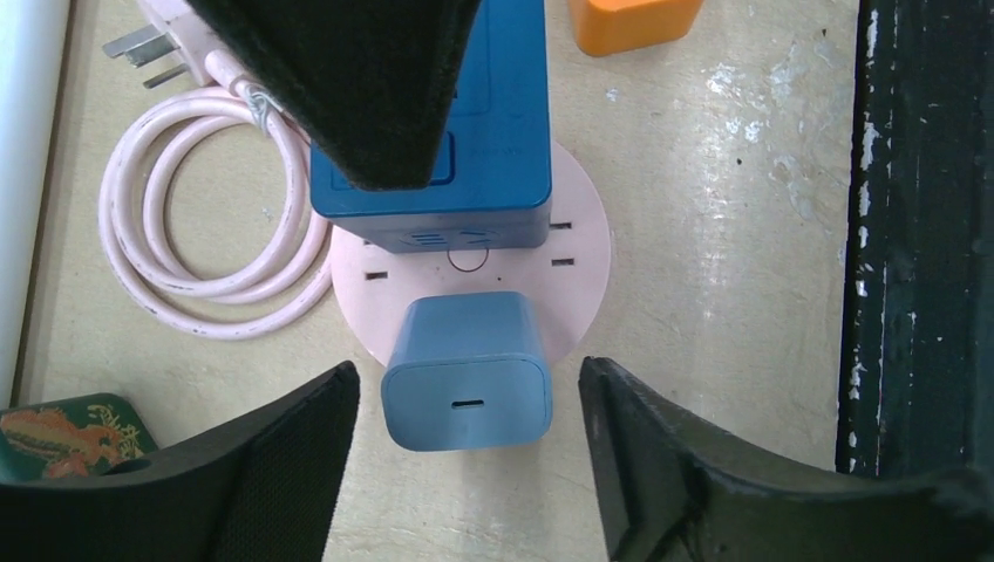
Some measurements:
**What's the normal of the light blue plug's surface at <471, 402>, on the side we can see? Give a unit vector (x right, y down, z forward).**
x=-0.01, y=0.14, z=-0.99

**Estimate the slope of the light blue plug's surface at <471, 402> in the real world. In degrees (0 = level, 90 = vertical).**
13°

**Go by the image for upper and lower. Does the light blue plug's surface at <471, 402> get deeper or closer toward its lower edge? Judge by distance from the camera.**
deeper

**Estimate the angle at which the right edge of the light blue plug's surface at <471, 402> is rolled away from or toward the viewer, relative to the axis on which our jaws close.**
0°

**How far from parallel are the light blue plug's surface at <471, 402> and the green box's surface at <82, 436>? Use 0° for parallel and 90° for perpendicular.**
85°

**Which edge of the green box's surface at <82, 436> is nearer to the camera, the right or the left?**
left

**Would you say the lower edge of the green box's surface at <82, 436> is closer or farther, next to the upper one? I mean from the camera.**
closer

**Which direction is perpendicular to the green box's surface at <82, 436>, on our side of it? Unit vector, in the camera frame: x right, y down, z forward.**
x=0.79, y=-0.62, z=-0.01

